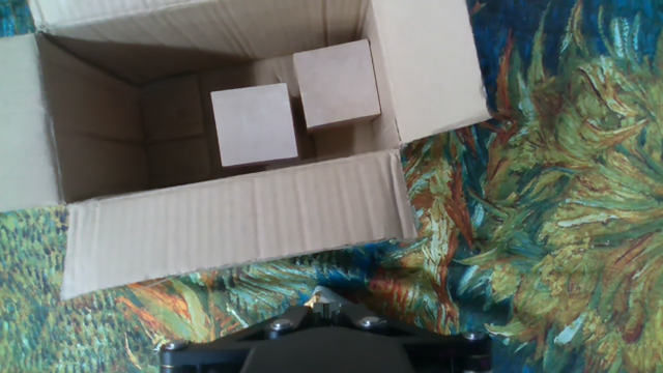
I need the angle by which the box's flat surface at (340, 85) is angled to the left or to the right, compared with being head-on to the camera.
1 deg right
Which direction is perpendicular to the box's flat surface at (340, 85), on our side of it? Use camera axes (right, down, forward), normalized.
[-0.01, 0.02, -1.00]
